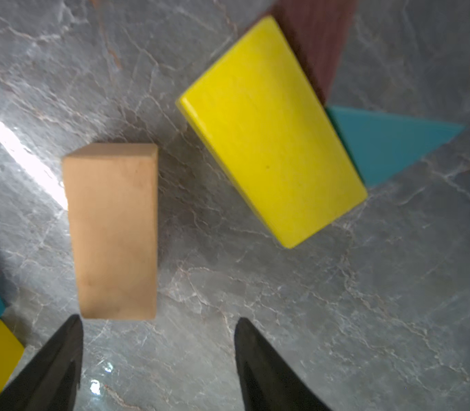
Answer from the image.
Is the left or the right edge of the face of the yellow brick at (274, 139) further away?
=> the right edge
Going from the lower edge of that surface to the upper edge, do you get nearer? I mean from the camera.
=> yes
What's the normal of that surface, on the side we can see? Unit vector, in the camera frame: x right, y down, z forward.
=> [0.31, 0.36, -0.88]
